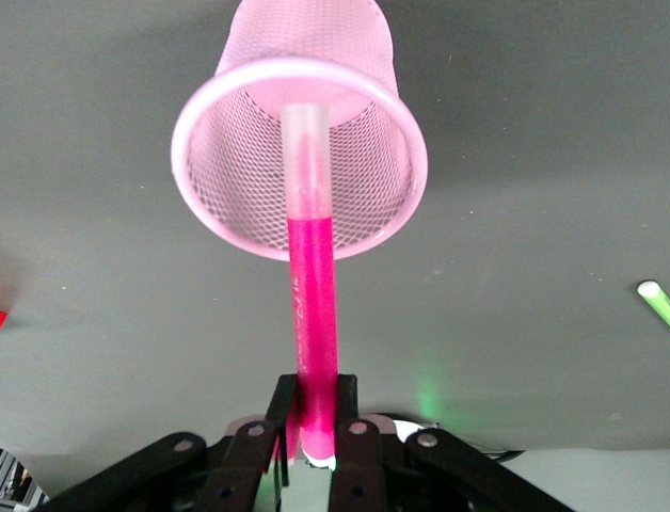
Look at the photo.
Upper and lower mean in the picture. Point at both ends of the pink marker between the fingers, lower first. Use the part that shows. (322, 468) and (305, 104)
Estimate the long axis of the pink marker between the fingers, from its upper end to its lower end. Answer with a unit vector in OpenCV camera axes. x=0.03, y=0.97, z=0.24
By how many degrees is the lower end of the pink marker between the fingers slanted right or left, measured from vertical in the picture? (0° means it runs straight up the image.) 3° right.
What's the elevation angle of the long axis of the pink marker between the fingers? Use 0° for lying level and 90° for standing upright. 36°.
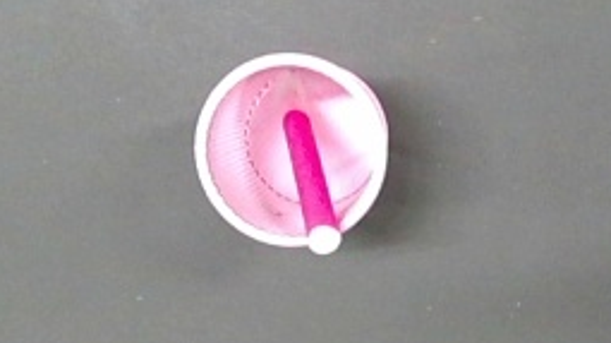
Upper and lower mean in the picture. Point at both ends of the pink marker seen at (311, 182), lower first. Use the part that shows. (328, 253) and (293, 110)
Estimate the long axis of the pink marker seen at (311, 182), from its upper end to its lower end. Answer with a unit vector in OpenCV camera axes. x=0.15, y=0.64, z=-0.75
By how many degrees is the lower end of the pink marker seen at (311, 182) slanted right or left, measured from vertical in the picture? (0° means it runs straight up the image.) 14° right.
